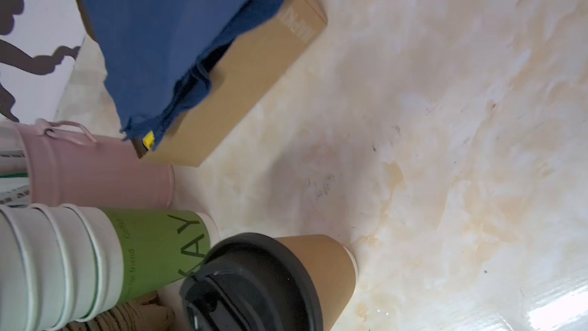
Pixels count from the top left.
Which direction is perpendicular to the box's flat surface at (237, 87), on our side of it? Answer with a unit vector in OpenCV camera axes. x=0.44, y=0.83, z=-0.35
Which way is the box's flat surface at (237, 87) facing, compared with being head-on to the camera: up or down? Down.
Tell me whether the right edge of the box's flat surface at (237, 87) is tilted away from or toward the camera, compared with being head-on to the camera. Away.
